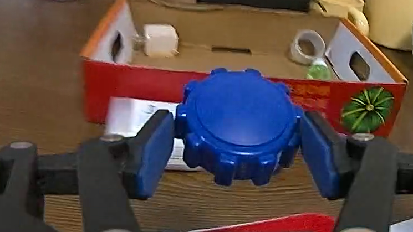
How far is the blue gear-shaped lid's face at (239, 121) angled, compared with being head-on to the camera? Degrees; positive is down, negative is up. -36
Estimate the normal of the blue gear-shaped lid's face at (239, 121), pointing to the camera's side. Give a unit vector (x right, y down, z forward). [-0.02, -0.60, -0.80]
